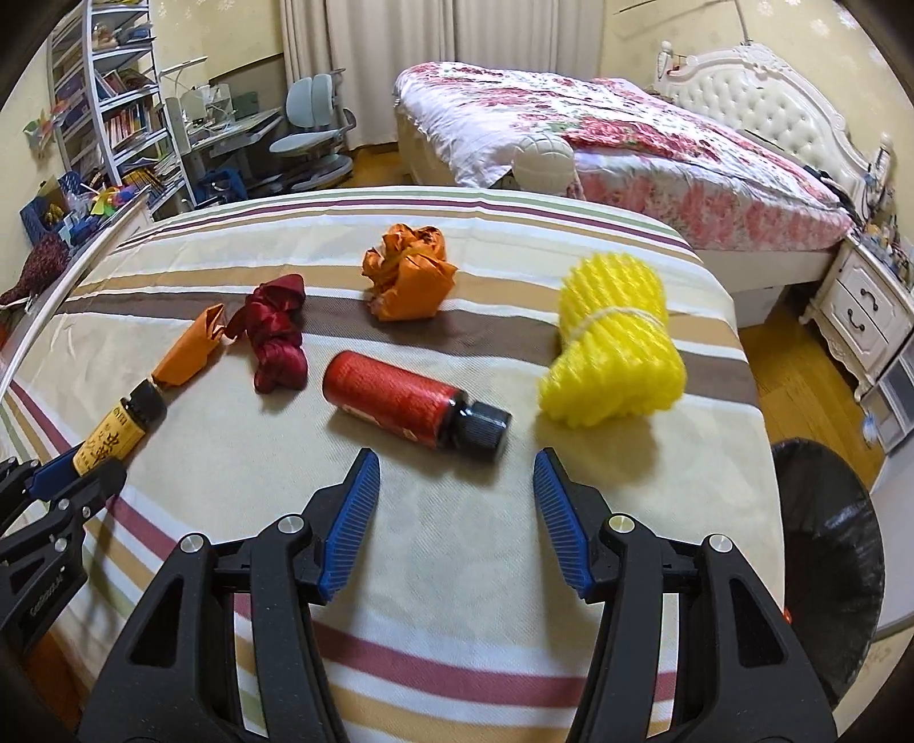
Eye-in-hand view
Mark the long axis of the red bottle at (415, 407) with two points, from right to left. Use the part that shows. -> (506, 443) and (326, 370)
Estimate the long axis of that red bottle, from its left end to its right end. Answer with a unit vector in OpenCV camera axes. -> (0.92, 0.33, -0.23)
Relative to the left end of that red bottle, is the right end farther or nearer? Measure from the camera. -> nearer
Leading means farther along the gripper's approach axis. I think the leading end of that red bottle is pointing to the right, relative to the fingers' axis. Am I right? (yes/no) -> no
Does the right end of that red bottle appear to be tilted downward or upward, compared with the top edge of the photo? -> down
